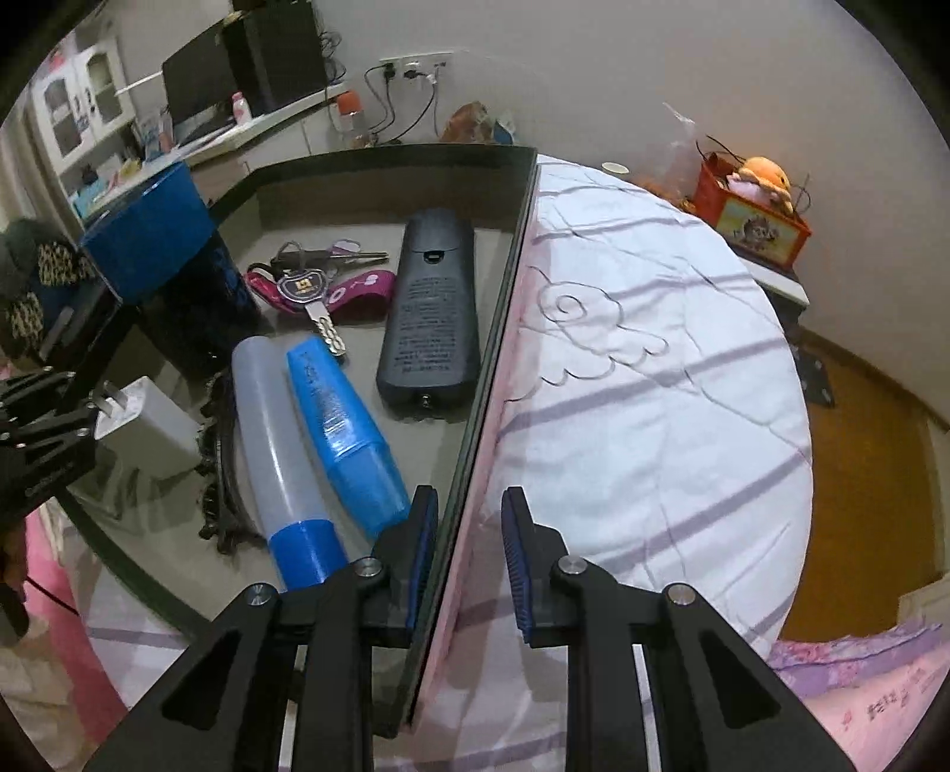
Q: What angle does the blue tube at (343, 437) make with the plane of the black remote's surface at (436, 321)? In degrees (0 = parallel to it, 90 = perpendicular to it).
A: 2°.
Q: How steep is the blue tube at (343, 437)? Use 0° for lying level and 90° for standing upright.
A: 4°.
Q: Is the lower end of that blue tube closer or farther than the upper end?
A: Closer.
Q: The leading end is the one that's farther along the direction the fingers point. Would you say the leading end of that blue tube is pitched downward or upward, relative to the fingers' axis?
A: Up.
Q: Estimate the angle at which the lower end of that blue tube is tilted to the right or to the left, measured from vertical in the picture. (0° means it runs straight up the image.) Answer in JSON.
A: {"direction": "right", "degrees": 27}
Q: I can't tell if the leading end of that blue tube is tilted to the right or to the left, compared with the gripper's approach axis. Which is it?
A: Left.
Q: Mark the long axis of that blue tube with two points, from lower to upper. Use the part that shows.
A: (394, 529) and (299, 342)
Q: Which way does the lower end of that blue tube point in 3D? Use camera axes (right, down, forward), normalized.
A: (0.56, 0.70, -0.44)
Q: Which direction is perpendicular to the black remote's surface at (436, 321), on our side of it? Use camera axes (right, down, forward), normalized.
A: (0.03, -0.52, -0.86)
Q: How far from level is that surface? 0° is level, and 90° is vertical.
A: 6°.
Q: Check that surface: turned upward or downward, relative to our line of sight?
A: Up.
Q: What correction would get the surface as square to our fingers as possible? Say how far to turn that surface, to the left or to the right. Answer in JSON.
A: {"turn": "left", "degrees": 1}
